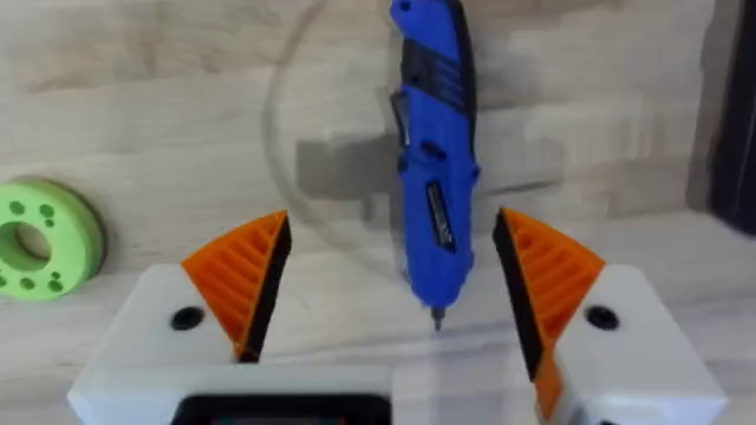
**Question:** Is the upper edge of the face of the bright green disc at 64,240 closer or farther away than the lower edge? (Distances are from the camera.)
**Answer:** Closer

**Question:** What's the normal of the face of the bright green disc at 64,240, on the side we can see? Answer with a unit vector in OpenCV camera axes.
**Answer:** [0.01, 0.31, -0.95]

